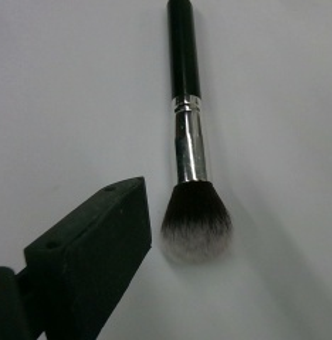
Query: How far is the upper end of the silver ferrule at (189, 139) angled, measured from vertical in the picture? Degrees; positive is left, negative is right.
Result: 5
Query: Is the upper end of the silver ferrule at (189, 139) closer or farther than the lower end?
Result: farther
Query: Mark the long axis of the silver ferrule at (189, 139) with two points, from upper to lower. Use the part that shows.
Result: (185, 95) and (192, 181)
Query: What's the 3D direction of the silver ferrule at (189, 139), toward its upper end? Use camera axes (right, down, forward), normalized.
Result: x=-0.05, y=-0.93, z=0.36
